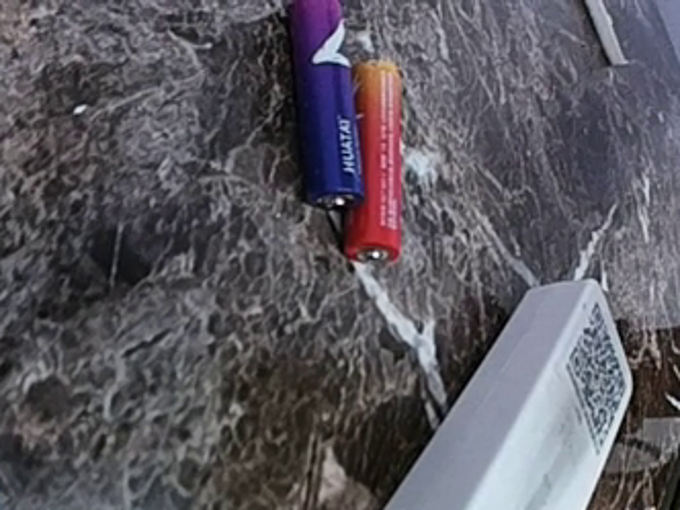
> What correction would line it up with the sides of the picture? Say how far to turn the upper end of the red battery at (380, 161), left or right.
turn it 1° left
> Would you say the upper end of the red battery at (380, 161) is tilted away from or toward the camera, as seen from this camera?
away
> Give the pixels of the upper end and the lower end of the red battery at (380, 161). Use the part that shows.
(380, 62) and (378, 260)
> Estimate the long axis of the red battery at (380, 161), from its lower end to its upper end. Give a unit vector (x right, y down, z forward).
x=0.05, y=-0.92, z=0.39
